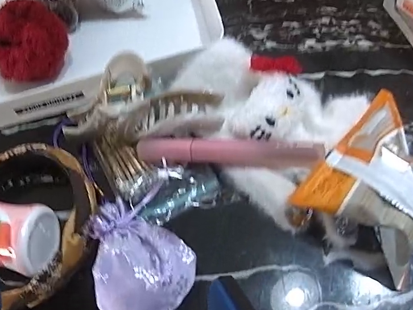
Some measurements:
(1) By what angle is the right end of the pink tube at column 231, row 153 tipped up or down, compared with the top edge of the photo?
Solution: down by 3°
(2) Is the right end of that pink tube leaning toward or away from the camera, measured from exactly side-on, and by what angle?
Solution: toward the camera by 8°
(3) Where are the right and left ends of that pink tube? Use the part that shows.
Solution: column 324, row 158 and column 136, row 149
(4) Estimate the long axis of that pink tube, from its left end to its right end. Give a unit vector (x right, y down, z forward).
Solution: x=0.98, y=0.04, z=-0.20
